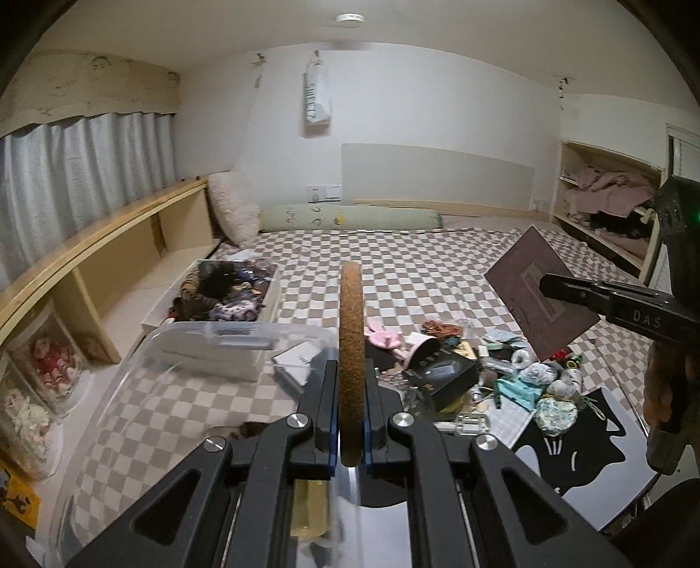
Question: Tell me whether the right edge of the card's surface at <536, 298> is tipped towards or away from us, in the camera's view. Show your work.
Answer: Normal (right, down, forward): [-0.82, 0.12, -0.56]
Result: Towards.

